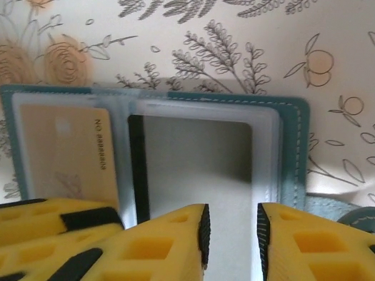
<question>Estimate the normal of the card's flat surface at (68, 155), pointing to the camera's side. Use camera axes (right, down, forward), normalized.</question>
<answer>x=-0.43, y=0.30, z=-0.85</answer>
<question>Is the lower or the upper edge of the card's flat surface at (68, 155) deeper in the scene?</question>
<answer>lower</answer>
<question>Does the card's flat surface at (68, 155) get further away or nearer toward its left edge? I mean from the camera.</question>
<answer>further away</answer>
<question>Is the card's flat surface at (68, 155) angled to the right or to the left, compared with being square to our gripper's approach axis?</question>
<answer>left</answer>
